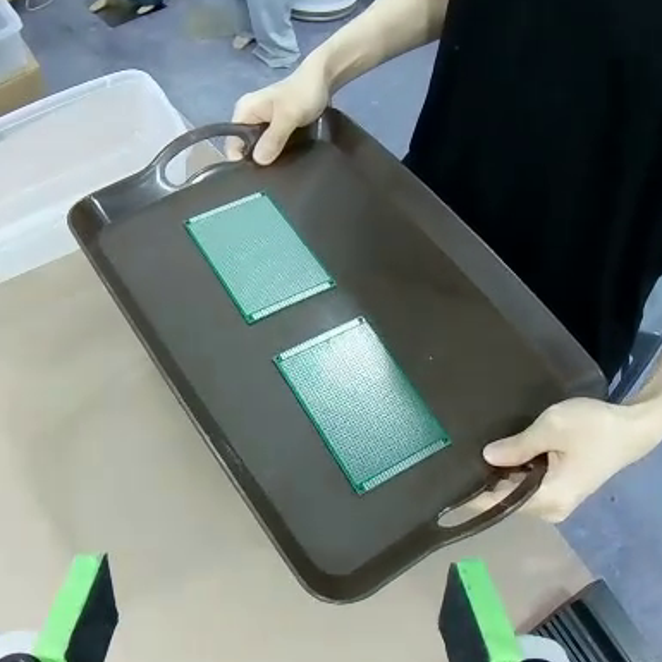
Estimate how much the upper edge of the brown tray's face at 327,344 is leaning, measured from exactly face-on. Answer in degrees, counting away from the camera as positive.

32

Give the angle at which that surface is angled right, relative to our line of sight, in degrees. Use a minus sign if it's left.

8

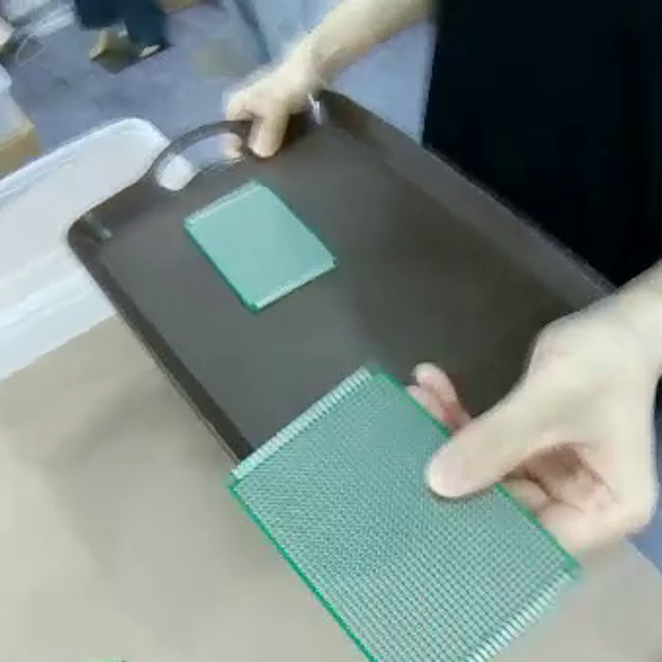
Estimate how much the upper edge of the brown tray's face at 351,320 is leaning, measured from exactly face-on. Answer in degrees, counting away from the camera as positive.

35

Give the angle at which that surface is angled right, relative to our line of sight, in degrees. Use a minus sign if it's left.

-2

